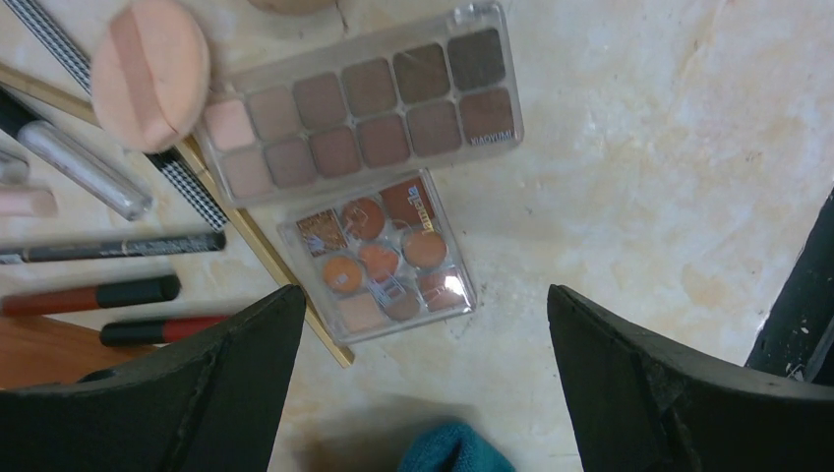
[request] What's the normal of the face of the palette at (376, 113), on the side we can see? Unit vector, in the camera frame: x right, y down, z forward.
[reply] (-0.20, 0.31, -0.93)
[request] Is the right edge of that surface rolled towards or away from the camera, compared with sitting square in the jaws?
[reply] towards the camera
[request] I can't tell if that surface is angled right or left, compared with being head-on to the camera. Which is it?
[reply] left
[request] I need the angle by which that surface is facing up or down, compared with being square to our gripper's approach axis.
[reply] up by 31°
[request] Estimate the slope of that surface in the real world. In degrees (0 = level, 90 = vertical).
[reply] 3°
